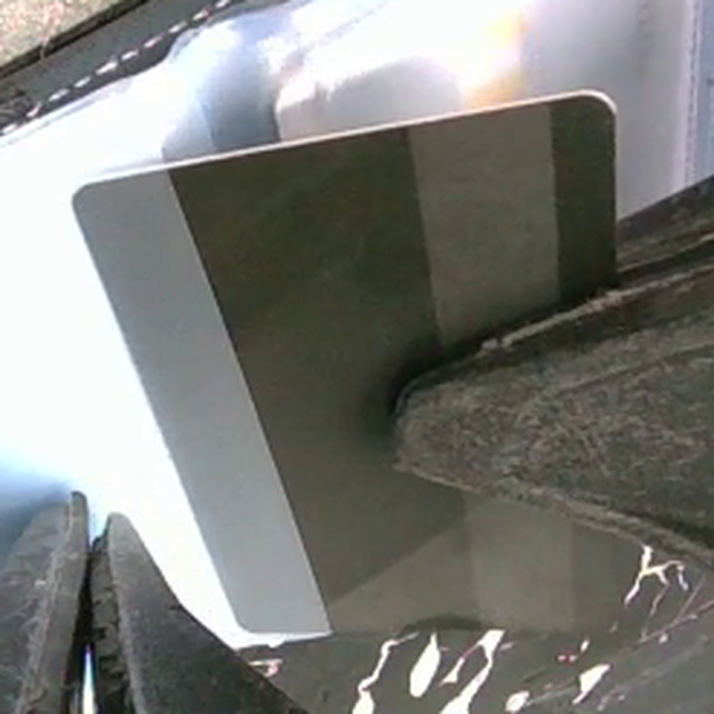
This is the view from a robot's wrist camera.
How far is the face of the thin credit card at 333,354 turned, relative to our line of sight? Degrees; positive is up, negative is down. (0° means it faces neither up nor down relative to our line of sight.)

-39

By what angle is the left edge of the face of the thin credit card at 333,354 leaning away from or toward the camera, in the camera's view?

0°

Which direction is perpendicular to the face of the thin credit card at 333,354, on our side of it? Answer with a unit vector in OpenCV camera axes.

x=0.01, y=0.63, z=-0.77

